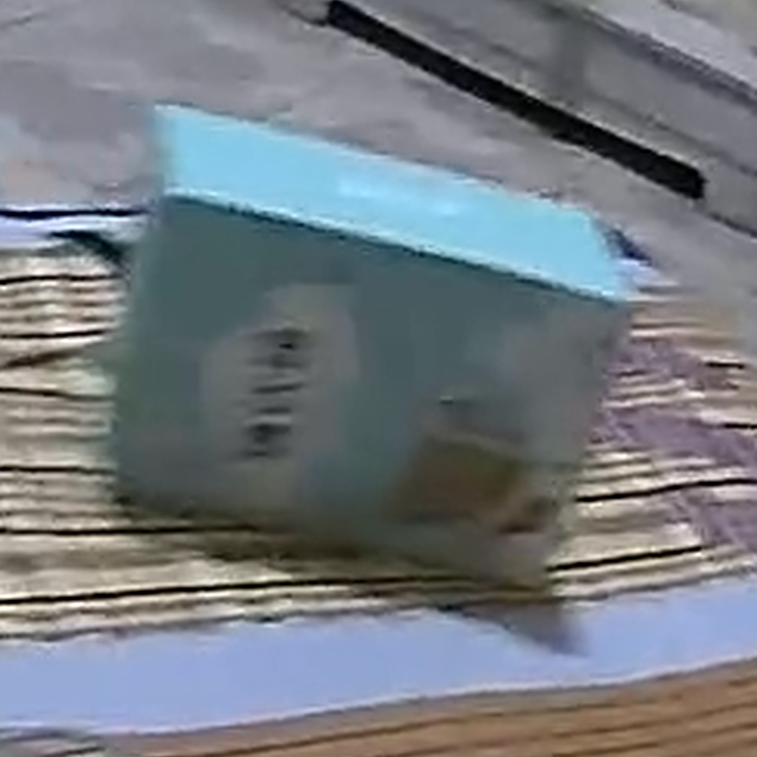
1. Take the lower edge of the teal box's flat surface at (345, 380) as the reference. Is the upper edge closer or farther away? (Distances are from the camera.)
closer
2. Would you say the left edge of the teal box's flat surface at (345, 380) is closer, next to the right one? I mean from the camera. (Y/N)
Y
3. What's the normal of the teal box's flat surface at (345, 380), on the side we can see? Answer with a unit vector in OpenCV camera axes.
(0.14, 0.44, -0.89)
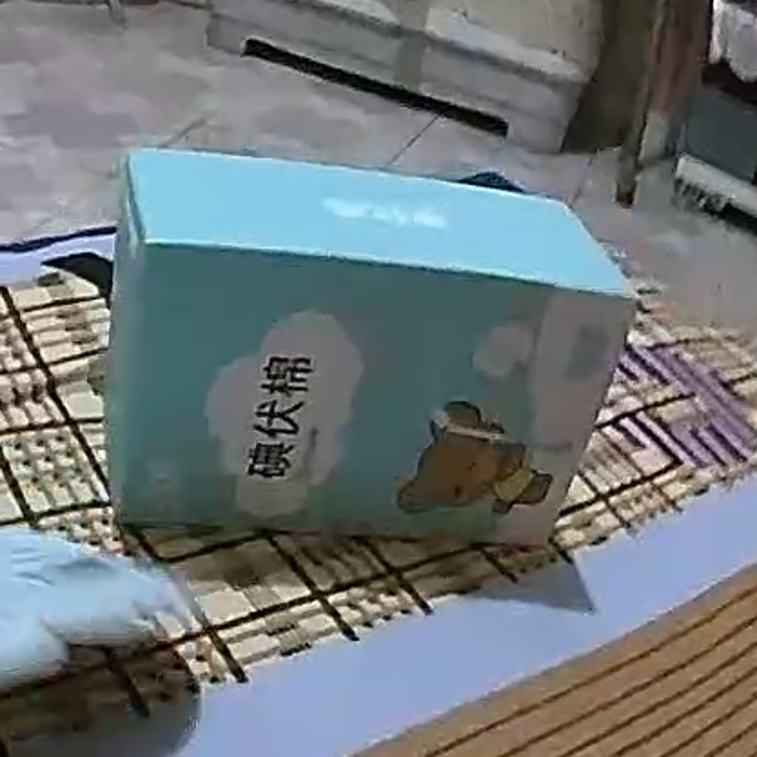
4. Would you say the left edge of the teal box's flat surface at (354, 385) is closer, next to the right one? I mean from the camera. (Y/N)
Y
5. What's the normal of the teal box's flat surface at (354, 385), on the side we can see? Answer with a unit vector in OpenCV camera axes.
(0.25, 0.52, -0.82)
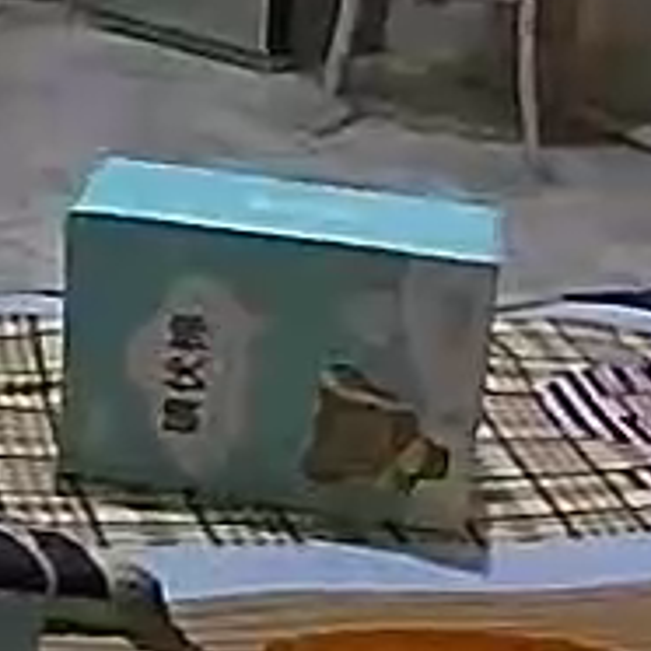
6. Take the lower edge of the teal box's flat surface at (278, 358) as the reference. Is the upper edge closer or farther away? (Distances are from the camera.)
closer
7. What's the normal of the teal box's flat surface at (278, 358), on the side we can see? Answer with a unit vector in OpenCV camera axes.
(-0.07, 0.27, -0.96)
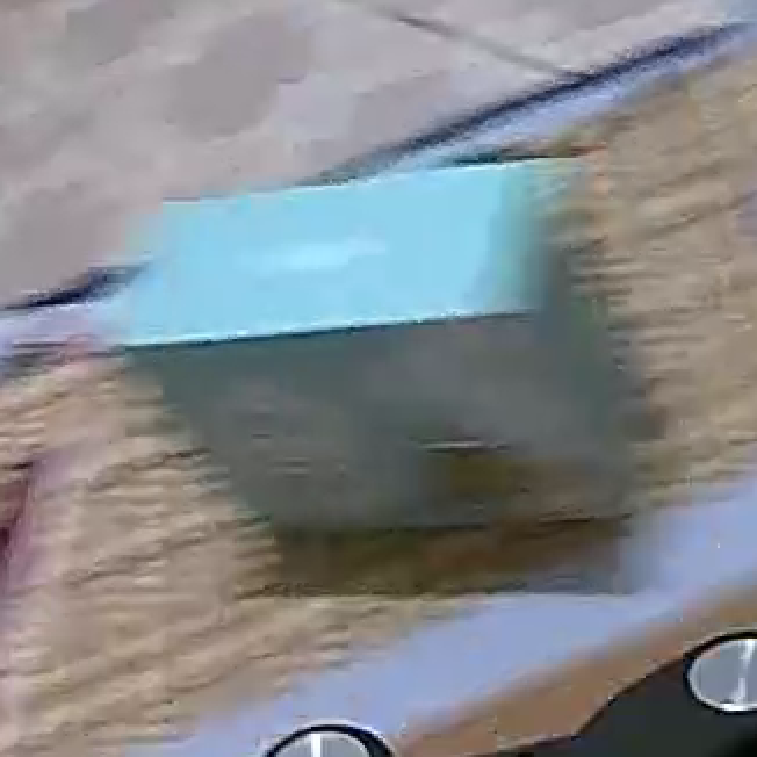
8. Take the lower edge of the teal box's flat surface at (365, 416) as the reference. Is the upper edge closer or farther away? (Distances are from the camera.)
closer
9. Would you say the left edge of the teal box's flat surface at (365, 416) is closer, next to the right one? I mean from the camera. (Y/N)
N
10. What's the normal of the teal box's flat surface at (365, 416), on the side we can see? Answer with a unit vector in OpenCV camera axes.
(-0.27, 0.74, -0.62)
